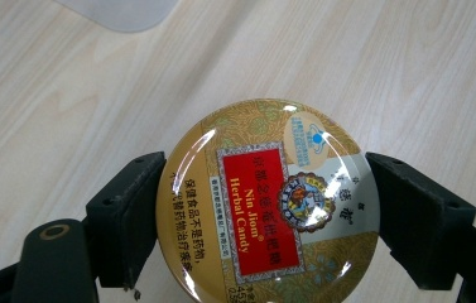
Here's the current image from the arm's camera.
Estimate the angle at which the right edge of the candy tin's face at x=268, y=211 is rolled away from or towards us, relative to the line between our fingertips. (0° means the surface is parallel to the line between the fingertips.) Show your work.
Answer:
Normal (right, down, forward): x=0.05, y=-0.12, z=-0.99
Line between the fingertips: x=1.00, y=0.00, z=-0.01
Result: Away by 4 degrees
